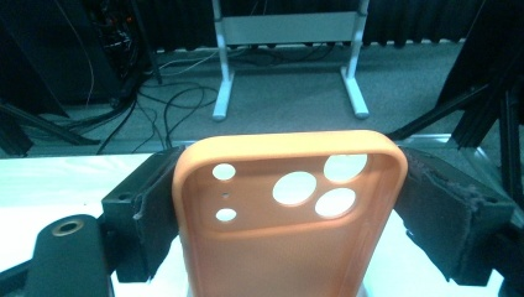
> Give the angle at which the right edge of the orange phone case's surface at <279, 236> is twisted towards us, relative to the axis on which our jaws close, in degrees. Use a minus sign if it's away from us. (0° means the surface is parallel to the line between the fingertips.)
-8
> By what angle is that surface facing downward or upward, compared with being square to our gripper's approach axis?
13° down.
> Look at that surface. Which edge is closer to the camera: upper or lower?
Upper.
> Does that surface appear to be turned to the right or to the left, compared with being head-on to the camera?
Right.
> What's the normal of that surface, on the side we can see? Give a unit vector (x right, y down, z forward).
[0.14, 0.51, -0.85]
